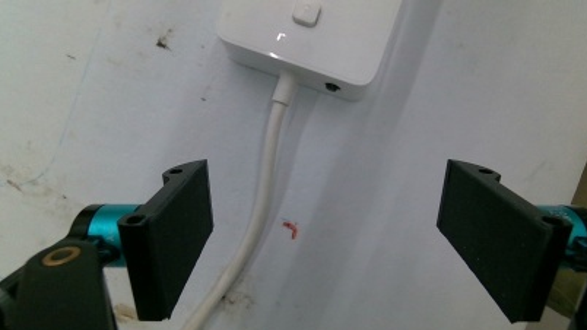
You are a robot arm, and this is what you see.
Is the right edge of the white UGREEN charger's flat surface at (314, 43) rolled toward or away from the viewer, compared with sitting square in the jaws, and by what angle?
toward by 2°

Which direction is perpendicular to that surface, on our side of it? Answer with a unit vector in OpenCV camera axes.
x=-0.05, y=-0.06, z=-1.00

